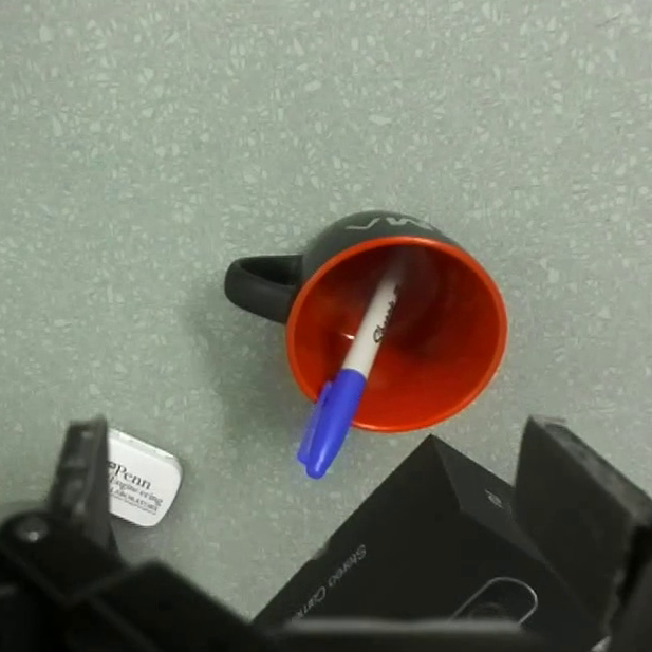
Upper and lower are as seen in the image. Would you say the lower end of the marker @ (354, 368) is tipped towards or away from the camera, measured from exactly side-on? Towards.
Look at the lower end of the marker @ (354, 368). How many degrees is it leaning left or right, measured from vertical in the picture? 24 degrees left.
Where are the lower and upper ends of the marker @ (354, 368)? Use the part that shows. (307, 475) and (402, 258)
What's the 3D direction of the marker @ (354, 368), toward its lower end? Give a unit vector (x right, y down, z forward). (-0.35, 0.77, -0.53)
